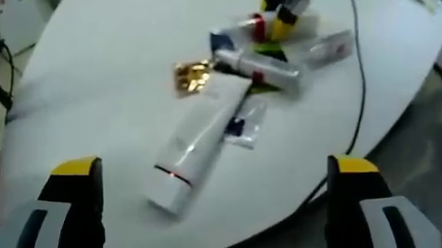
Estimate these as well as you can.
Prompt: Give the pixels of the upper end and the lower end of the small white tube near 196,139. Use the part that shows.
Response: 234,72 and 156,205

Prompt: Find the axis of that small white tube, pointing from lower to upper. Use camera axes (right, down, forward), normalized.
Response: x=0.38, y=-0.75, z=0.54

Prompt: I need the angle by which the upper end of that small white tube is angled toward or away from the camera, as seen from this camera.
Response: Away from the camera by 30°.

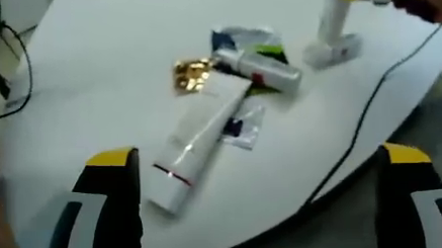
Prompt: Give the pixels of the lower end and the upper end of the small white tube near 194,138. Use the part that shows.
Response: 158,205 and 232,71

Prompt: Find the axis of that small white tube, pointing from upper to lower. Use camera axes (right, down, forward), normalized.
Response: x=-0.36, y=0.76, z=-0.54

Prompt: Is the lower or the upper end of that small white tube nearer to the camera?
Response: The lower end.

